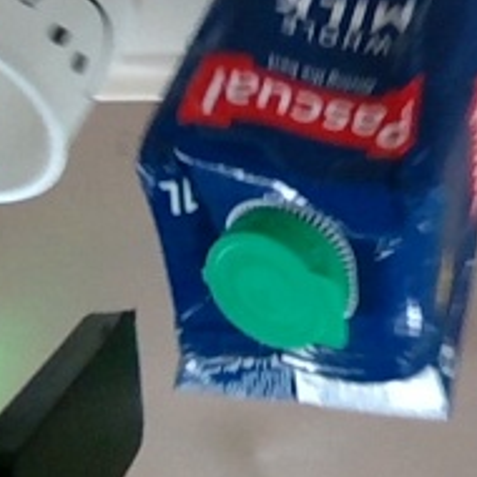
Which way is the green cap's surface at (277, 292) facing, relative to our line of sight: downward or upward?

Downward

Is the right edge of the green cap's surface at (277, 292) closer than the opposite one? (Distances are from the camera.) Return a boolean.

True

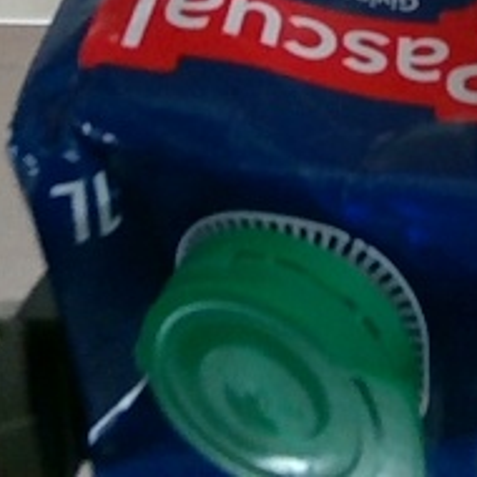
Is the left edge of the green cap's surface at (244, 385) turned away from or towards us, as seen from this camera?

Away from us

